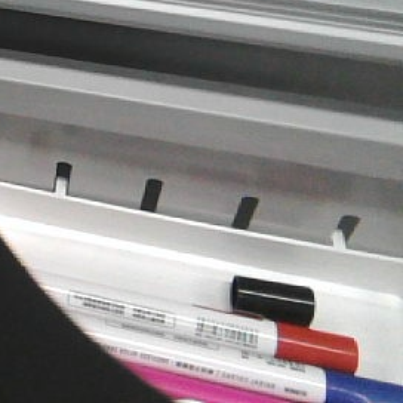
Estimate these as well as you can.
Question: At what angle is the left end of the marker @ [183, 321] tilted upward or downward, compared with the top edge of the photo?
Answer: 12° up

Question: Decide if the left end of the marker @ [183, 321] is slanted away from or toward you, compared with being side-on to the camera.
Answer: Toward

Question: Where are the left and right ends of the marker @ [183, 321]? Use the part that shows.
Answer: [32, 289] and [358, 357]

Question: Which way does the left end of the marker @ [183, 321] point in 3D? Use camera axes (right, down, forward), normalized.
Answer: [-0.98, -0.14, -0.14]

